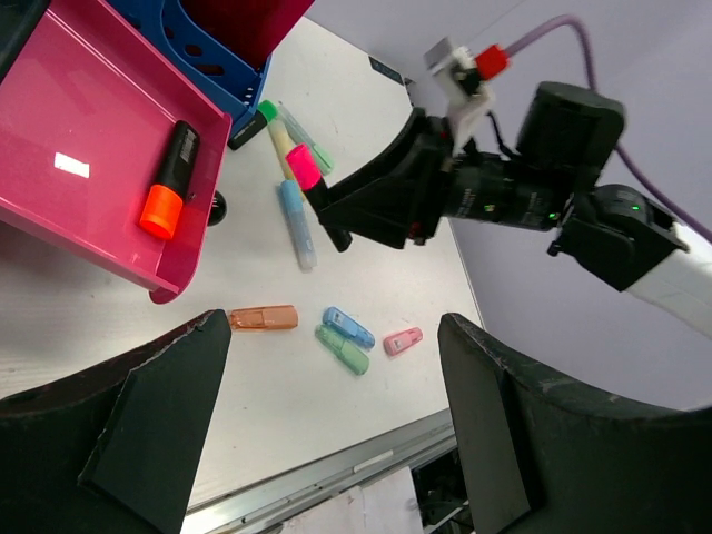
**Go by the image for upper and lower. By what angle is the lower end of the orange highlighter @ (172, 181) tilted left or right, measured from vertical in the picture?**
left by 18 degrees

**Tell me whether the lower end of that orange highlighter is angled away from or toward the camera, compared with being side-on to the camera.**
toward

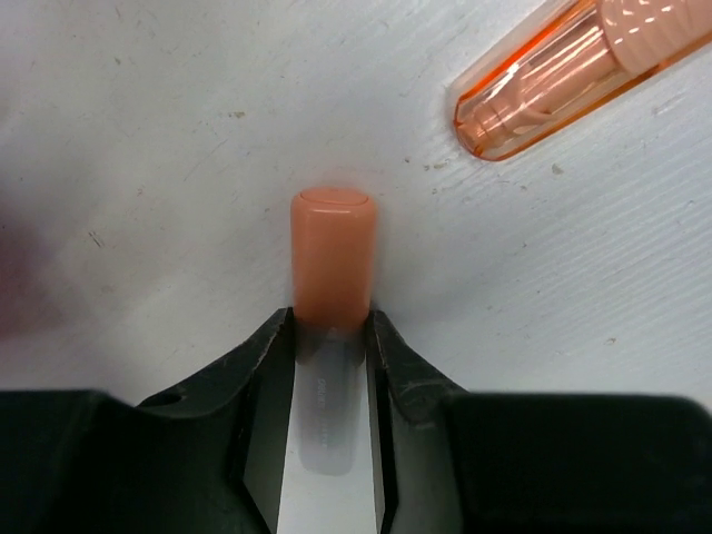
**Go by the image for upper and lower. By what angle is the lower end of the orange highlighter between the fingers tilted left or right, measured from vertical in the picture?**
left by 4 degrees

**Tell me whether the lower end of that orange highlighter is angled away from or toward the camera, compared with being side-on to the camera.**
away

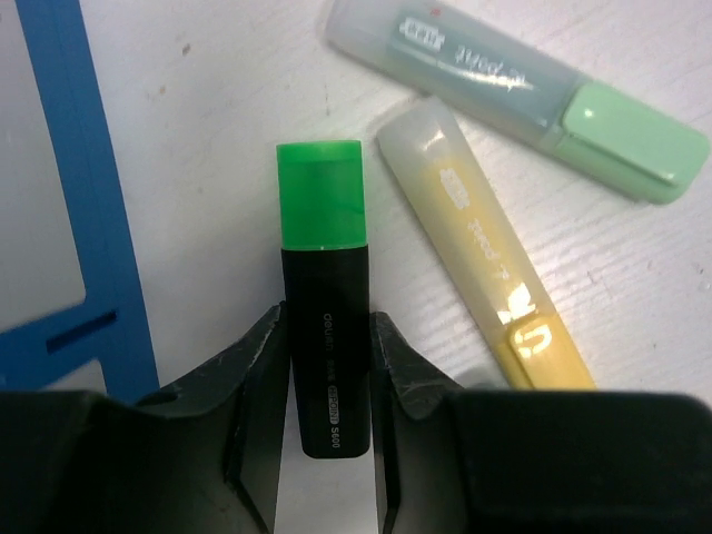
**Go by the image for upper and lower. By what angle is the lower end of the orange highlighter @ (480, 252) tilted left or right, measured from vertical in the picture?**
right by 27 degrees

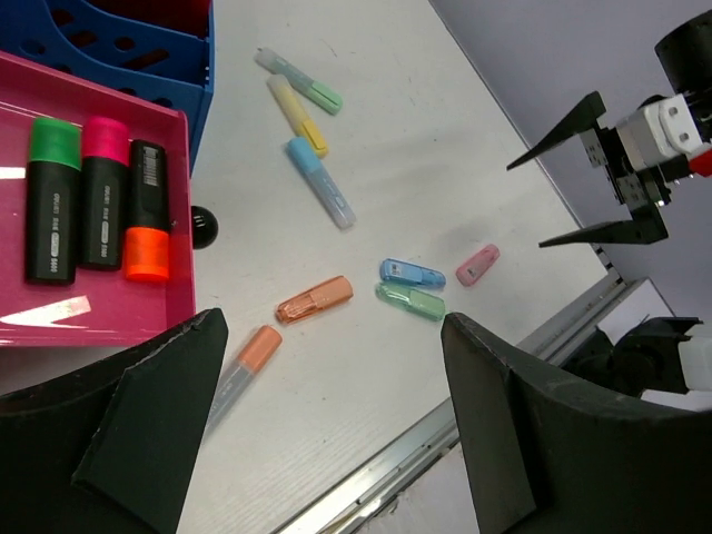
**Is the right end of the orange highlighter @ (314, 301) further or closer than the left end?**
further

